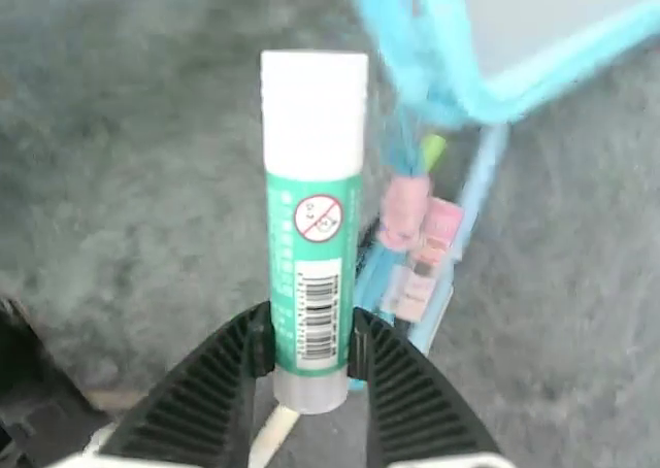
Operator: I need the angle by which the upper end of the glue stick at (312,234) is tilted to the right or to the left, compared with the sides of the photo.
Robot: 0 degrees
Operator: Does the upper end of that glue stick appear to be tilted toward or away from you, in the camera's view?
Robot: toward
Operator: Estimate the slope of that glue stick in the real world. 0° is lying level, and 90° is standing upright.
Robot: 21 degrees
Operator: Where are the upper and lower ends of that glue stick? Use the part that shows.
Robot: (313,51) and (311,413)
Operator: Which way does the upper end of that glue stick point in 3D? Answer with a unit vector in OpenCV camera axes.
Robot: x=0.02, y=-0.87, z=-0.50
